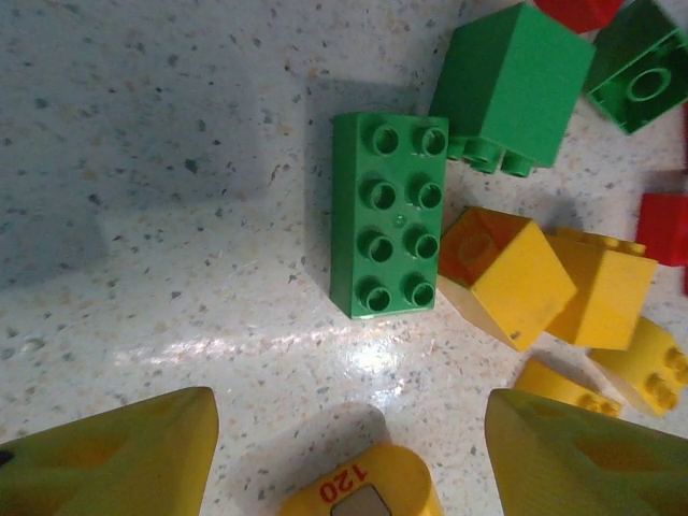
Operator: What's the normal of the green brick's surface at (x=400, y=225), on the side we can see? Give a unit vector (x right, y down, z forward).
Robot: x=0.30, y=0.25, z=-0.92
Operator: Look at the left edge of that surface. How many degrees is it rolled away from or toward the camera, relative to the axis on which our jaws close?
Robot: 19 degrees toward the camera
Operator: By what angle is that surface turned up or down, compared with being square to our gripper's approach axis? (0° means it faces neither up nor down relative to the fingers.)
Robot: 12 degrees up
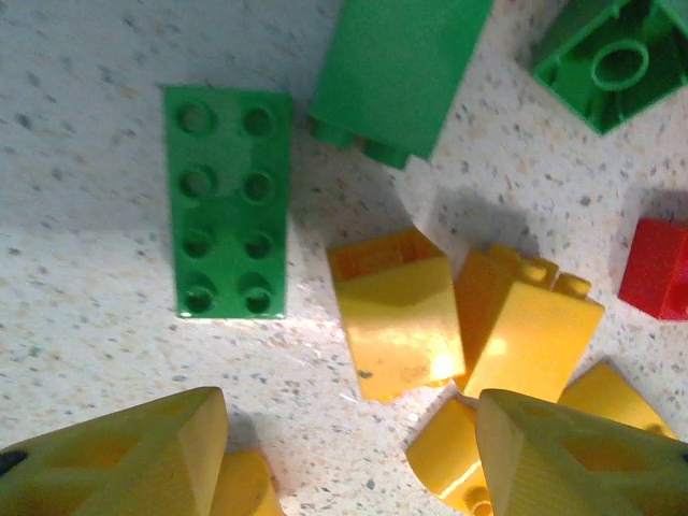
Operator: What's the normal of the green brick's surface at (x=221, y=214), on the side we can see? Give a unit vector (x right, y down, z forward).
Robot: x=0.15, y=0.28, z=-0.95
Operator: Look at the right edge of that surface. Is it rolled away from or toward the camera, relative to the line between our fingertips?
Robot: Away from the camera
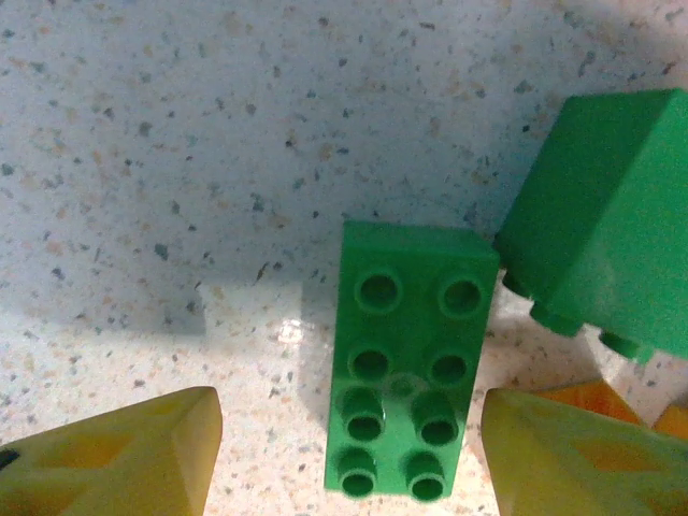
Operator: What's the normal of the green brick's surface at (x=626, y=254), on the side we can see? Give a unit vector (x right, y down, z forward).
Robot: x=-0.04, y=0.32, z=-0.95
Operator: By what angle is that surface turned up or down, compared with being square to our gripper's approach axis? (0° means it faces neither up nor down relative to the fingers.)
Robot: 8 degrees up
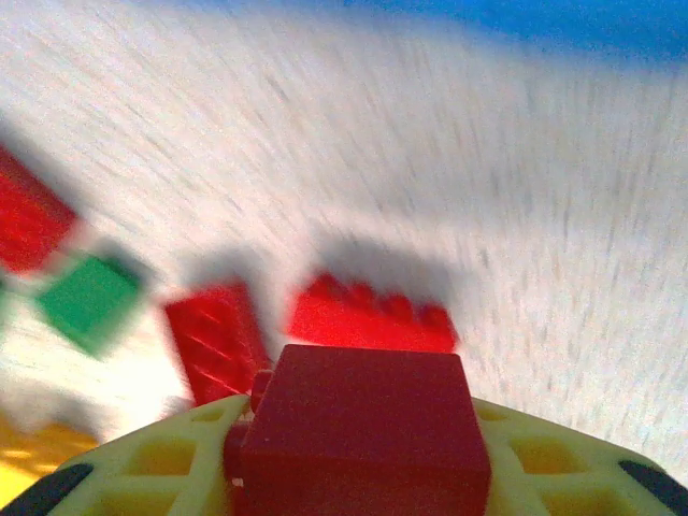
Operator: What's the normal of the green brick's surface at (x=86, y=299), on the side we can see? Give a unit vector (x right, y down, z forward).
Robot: x=0.34, y=-0.47, z=-0.81
